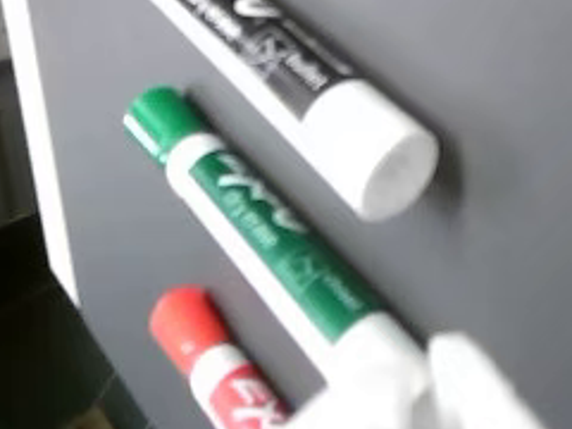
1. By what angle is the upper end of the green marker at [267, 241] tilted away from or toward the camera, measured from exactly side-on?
away by 36°
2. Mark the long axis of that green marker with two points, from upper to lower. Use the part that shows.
[141, 95] and [404, 401]
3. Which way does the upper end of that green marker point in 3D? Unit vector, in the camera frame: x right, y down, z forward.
(-0.57, -0.60, 0.56)
